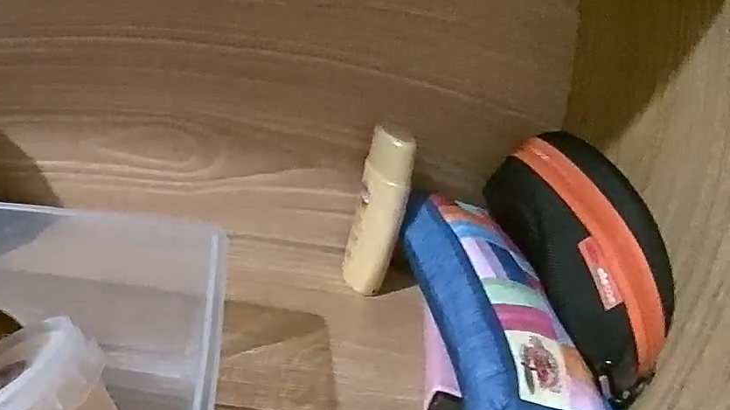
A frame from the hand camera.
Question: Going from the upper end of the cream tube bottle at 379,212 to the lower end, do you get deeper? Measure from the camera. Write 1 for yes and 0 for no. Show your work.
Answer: Ends: lower 355,293; upper 398,131
Axis, upper to lower (right, down, forward): [-0.26, 0.88, 0.41]
Result: 1

